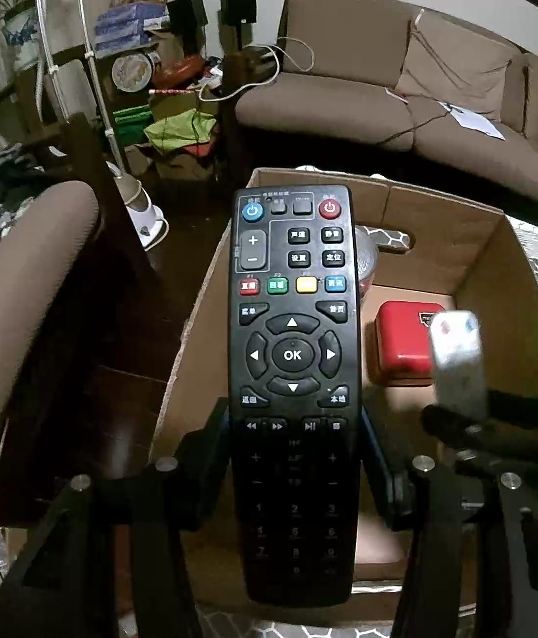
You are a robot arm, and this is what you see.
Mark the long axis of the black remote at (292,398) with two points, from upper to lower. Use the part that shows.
(284,185) and (302,607)
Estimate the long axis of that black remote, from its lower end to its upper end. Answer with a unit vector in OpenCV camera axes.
x=-0.03, y=-0.99, z=0.16
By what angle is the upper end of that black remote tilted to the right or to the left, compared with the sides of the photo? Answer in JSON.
{"direction": "left", "degrees": 2}
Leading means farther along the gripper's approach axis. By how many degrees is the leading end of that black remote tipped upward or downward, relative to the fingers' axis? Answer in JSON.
{"direction": "up", "degrees": 68}
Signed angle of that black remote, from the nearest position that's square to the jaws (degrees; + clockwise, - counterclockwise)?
-3
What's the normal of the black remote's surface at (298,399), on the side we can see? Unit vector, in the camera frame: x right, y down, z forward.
x=-0.14, y=-0.15, z=-0.98
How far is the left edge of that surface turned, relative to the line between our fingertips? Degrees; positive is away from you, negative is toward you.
4
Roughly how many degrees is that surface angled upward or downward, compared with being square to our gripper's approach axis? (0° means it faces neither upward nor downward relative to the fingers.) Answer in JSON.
{"direction": "up", "degrees": 22}
